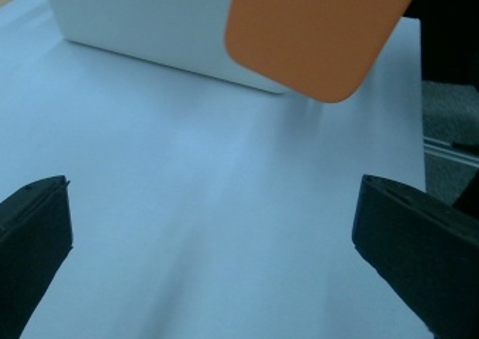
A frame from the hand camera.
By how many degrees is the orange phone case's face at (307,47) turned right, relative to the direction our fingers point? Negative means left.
-39
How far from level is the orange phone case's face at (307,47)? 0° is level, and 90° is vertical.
80°
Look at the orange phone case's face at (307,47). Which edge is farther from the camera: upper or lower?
lower
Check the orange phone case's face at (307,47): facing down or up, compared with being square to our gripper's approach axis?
down
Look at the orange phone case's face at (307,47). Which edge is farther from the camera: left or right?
left
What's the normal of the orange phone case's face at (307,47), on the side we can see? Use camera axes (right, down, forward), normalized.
x=-0.47, y=0.51, z=-0.72
